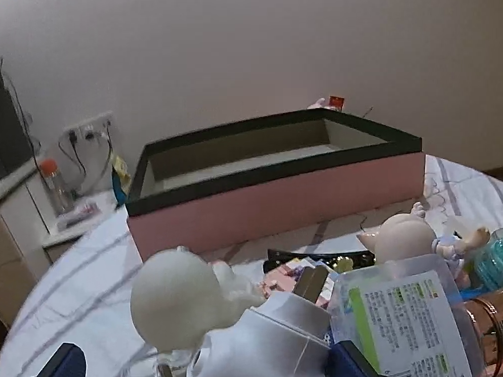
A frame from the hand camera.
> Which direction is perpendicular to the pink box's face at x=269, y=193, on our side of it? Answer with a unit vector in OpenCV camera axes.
x=0.23, y=0.25, z=-0.94
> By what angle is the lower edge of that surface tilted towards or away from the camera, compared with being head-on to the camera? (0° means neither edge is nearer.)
16 degrees away from the camera
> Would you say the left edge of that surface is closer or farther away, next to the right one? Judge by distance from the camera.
closer
